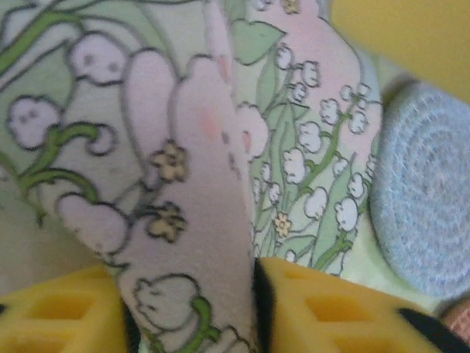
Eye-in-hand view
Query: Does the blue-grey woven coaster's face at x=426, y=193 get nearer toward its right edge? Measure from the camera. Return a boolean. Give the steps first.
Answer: Normal (right, down, forward): [0.56, 0.02, -0.83]
Result: False
